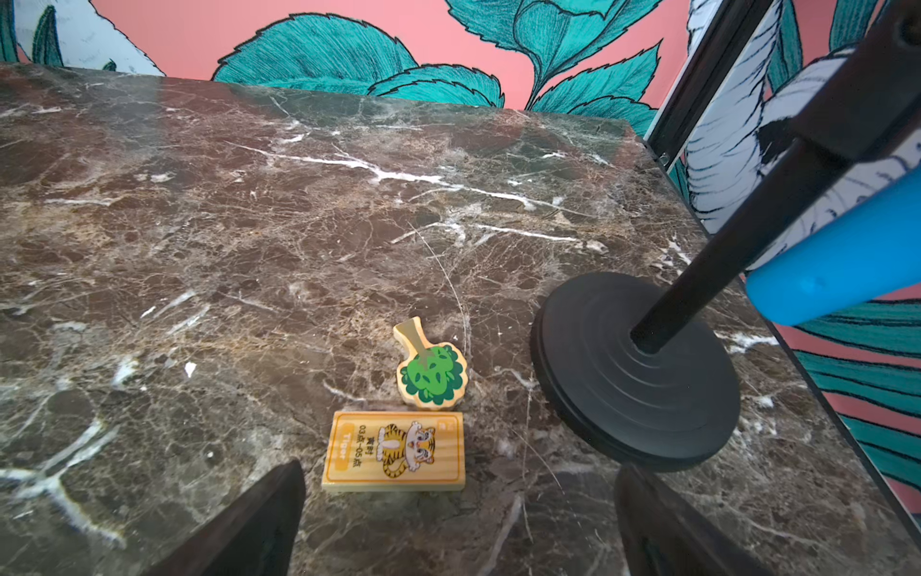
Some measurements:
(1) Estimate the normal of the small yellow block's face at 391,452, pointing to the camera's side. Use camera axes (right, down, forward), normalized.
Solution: [0.11, -0.62, -0.78]
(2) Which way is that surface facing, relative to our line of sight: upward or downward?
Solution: Up
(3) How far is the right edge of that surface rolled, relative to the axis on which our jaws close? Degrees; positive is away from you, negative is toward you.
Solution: 6
